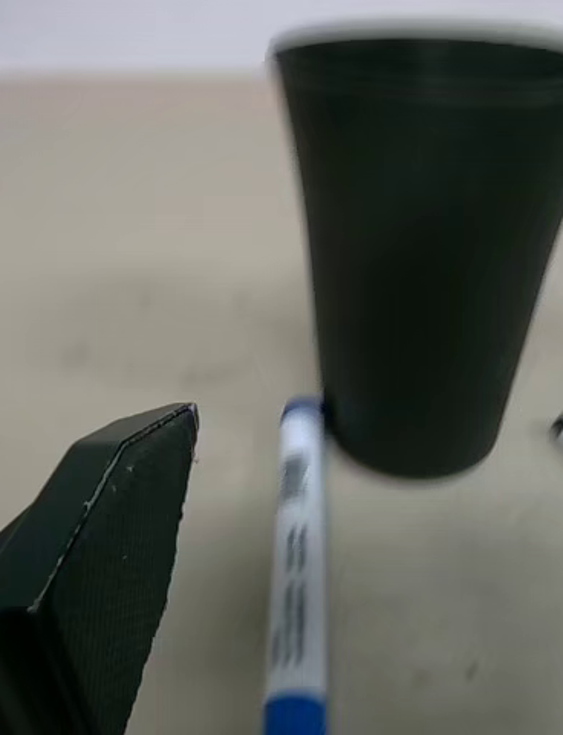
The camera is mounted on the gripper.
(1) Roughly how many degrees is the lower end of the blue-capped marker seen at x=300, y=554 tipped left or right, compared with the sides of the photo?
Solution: Left by 2 degrees.
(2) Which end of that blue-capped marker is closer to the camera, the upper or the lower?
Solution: Lower.
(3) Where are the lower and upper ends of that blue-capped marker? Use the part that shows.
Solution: x=295, y=734 and x=305, y=398
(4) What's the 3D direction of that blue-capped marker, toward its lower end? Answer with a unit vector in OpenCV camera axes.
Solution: [-0.05, 0.65, -0.75]
